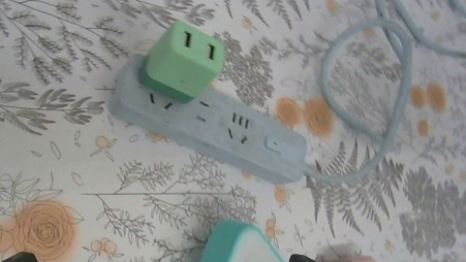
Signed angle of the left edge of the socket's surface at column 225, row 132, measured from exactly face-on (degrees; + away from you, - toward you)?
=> -37
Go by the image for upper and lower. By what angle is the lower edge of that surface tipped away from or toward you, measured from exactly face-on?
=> toward me by 18 degrees
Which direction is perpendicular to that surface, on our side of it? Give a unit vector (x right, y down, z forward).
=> (0.59, -0.26, -0.76)
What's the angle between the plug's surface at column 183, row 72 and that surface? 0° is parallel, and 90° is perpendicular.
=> 80 degrees
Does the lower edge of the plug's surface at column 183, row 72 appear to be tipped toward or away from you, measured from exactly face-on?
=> away from me
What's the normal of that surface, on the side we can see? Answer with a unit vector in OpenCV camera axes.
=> (-0.06, 0.83, -0.55)
